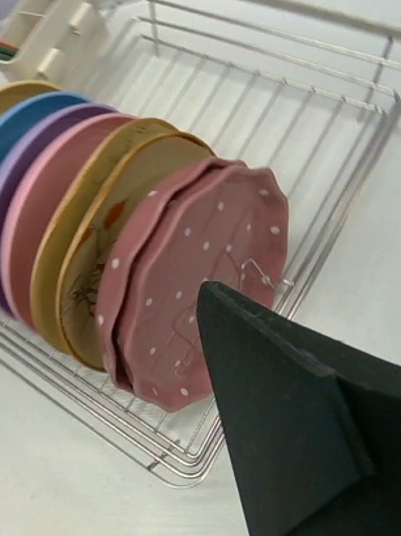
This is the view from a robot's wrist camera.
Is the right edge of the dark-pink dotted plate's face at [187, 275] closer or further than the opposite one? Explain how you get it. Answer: Normal (right, down, forward): (0.81, 0.35, -0.47)
Result: Further
